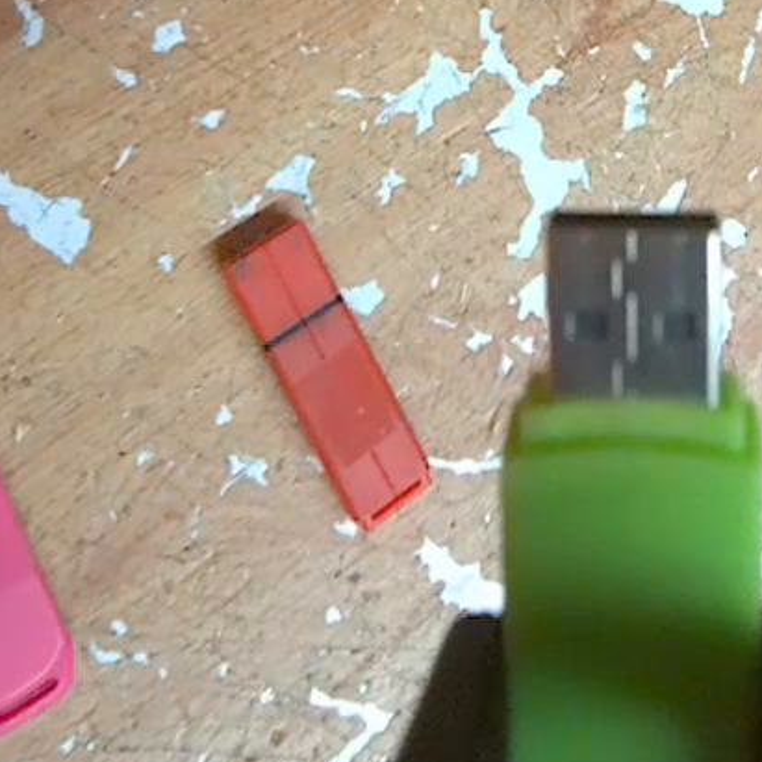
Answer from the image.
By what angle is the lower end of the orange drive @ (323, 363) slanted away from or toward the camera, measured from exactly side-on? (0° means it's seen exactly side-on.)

Away from the camera by 9 degrees

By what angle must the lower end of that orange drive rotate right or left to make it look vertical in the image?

Turn it left by 26 degrees

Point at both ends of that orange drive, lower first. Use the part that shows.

(397, 514) and (252, 217)

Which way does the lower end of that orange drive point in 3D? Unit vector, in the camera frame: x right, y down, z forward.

x=0.48, y=0.86, z=0.18

